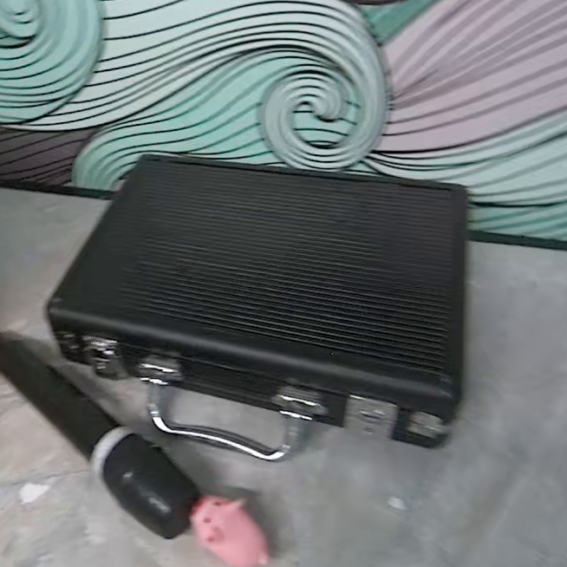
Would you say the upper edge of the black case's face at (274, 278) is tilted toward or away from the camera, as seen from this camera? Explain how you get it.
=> Normal (right, down, forward): (0.03, -0.71, -0.70)
Result: away from the camera
